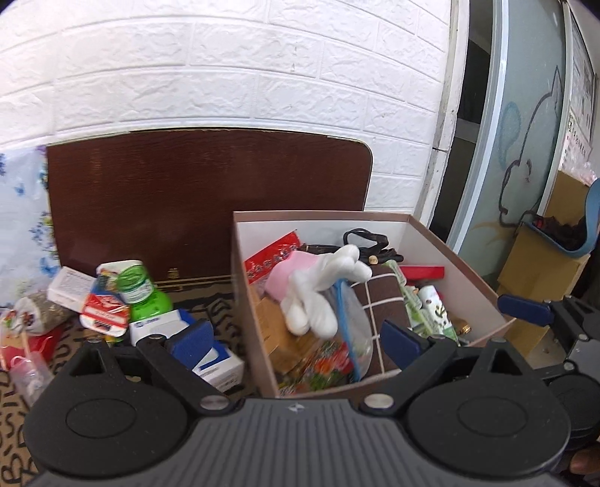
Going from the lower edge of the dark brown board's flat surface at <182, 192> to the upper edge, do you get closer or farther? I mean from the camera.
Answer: Closer.
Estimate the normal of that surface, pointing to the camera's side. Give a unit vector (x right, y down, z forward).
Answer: [0.38, 0.46, -0.80]
